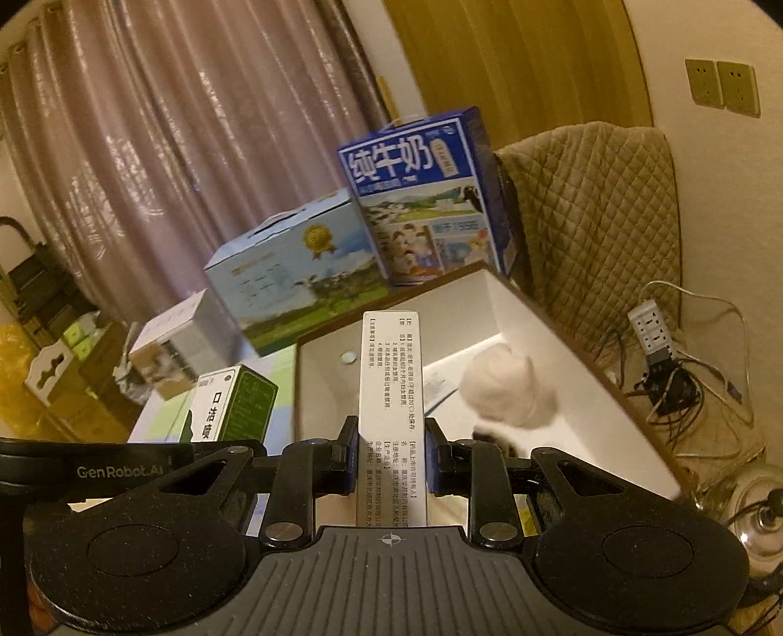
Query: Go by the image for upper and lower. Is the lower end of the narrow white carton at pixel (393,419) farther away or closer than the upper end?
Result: Closer
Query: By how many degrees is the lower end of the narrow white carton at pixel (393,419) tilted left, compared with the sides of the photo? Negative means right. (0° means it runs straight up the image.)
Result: -1
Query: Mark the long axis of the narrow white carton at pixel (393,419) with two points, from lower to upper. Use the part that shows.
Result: (394,527) and (391,310)
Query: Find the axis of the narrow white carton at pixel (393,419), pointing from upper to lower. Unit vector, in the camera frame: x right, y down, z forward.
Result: (0.01, 0.80, -0.60)
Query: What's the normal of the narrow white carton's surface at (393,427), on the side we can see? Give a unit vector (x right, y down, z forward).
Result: (-0.01, -0.60, -0.80)
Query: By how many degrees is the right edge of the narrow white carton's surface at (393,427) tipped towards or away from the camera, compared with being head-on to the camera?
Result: 0 degrees
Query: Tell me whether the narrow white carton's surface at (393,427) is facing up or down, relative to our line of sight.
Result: Up
